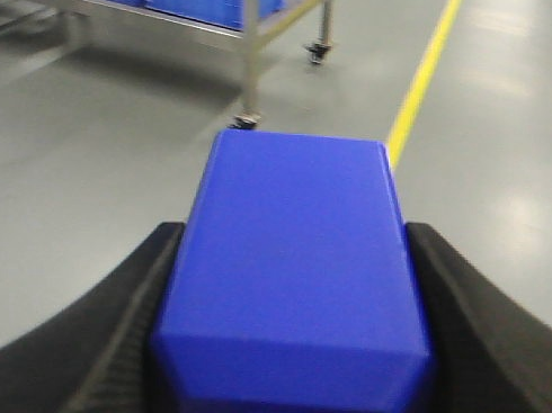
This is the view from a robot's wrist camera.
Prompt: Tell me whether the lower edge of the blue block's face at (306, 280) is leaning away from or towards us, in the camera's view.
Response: towards

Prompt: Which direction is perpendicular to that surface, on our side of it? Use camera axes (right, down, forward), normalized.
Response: [-0.01, -0.86, -0.51]

